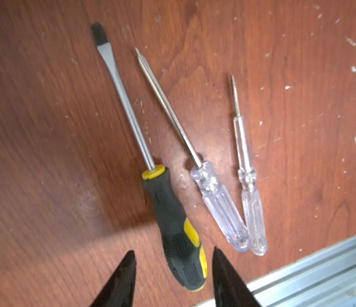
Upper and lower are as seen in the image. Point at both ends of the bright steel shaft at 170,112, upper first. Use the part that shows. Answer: 135,48 and 200,167
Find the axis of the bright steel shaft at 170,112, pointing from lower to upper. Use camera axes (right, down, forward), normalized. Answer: [-0.50, -0.81, -0.31]
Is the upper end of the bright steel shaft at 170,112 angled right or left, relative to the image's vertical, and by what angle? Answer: left by 29°
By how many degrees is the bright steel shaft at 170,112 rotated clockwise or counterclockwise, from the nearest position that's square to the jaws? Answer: counterclockwise by 30°
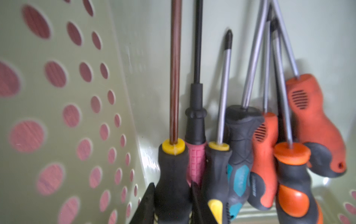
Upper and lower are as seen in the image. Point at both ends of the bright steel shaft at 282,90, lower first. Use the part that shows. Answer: 291,148 and 273,30
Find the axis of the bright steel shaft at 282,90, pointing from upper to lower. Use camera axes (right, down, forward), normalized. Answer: [0.26, 0.96, 0.12]
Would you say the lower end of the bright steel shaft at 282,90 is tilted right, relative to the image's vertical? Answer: yes
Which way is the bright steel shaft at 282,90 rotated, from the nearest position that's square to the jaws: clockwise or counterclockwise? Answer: counterclockwise
